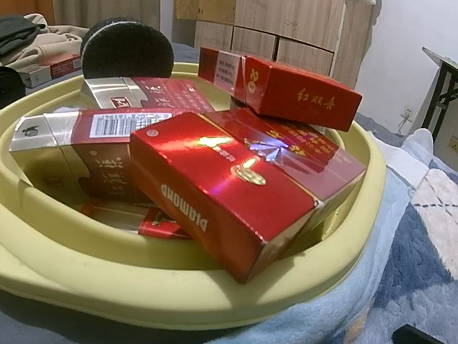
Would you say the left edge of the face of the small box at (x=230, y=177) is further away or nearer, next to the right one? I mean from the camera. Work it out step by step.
Normal (right, down, forward): x=0.21, y=-0.74, z=-0.64
Result: nearer

